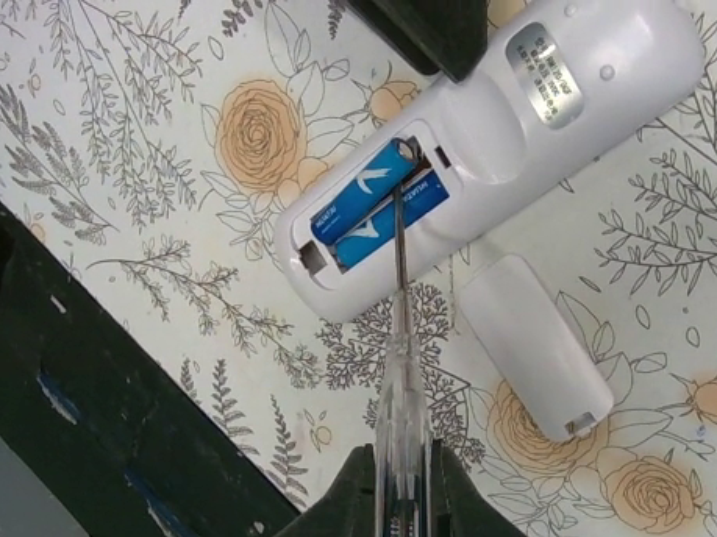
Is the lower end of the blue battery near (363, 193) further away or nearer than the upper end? further away
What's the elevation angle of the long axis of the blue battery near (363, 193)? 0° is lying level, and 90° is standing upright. 2 deg
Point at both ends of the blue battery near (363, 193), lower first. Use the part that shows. (318, 240) and (410, 144)
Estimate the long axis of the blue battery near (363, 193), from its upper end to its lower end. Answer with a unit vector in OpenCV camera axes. x=-0.66, y=0.63, z=0.41
